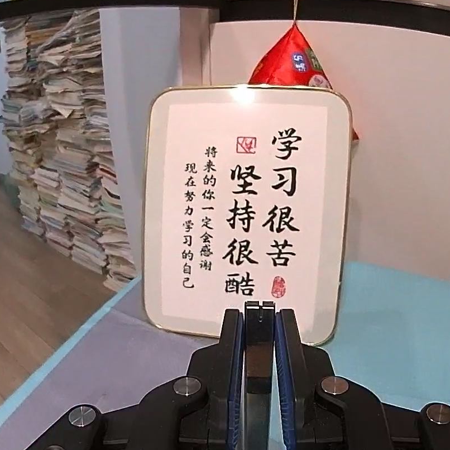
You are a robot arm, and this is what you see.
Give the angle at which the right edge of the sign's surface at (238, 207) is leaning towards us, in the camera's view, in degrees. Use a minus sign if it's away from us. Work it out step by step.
Normal (right, down, forward): x=-0.21, y=0.08, z=-0.97
Result: 10
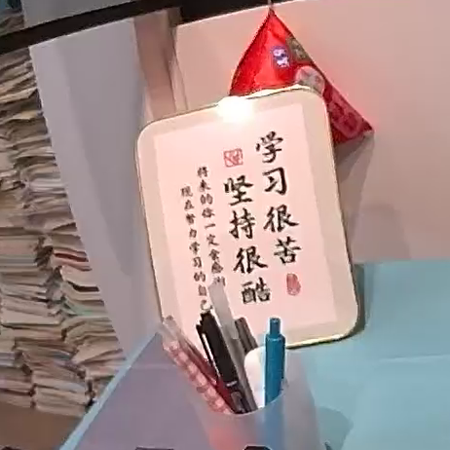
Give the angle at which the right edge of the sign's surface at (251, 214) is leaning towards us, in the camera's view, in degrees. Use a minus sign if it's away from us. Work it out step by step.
Normal (right, down, forward): x=-0.23, y=-0.05, z=-0.97
Result: 11
